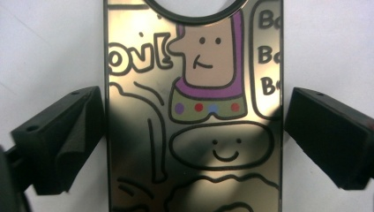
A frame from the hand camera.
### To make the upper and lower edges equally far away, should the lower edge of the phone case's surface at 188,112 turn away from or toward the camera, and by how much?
Turn it 4 degrees toward the camera

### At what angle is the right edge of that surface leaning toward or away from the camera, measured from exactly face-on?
2 degrees away from the camera

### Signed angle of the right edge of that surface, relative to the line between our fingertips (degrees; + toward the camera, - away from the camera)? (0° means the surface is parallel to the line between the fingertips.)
-2

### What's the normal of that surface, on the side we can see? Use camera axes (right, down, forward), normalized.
(0.03, 0.04, -1.00)

